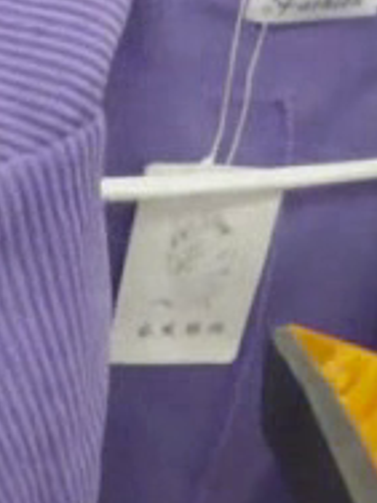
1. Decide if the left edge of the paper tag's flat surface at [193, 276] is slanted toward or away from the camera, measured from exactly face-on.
Toward
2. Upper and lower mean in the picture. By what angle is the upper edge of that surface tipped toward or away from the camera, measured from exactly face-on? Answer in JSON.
{"direction": "toward", "degrees": 37}
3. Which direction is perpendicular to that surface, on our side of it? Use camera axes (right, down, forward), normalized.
[0.27, 0.56, -0.78]
